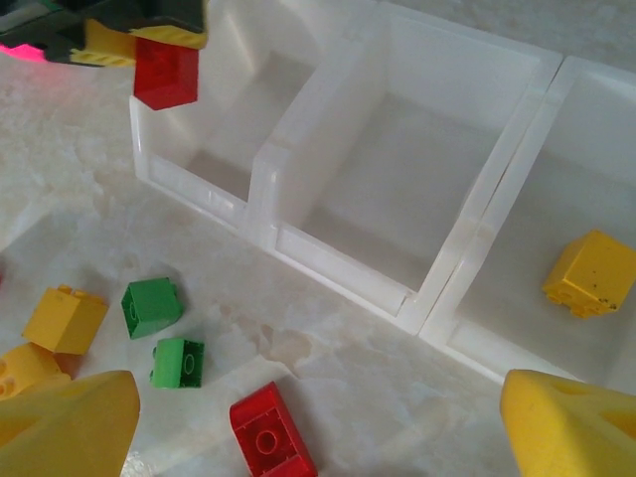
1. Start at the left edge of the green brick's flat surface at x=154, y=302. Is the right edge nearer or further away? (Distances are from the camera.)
further away
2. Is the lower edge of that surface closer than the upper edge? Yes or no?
yes
